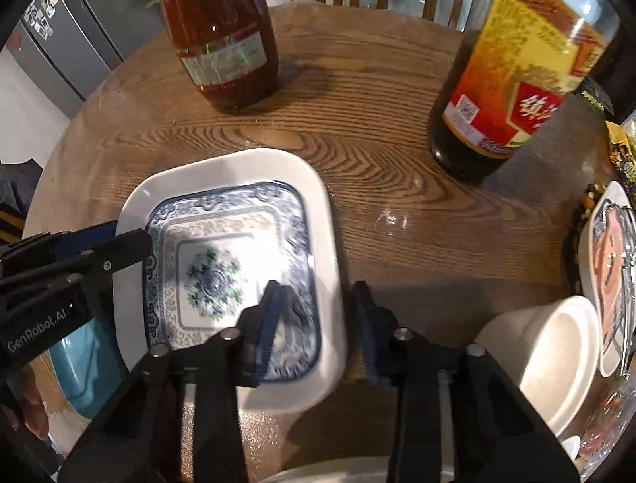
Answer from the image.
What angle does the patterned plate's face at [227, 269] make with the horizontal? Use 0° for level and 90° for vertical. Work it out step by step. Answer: Normal (right, down, forward): (-0.08, -0.20, -0.98)
Up: (-0.05, -0.23, -0.97)
Result: 2°
